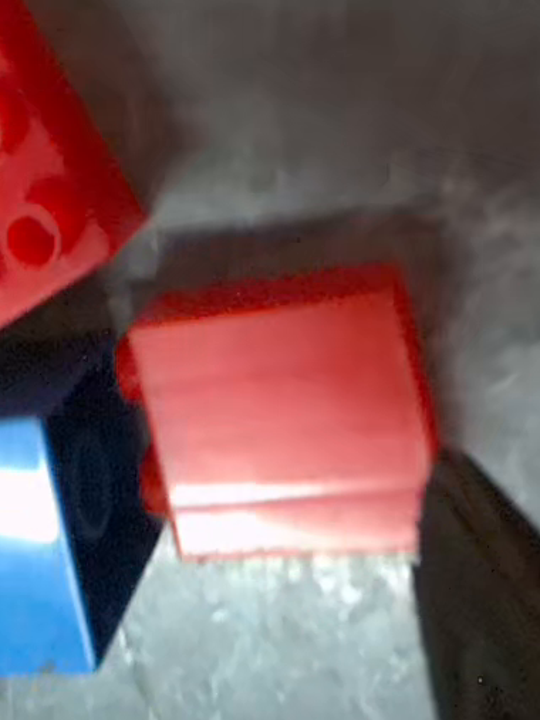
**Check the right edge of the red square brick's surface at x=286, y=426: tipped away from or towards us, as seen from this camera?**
Towards

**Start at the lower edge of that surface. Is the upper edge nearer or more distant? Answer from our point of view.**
Nearer

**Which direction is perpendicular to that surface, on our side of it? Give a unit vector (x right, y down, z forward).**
x=-0.17, y=0.36, z=-0.92

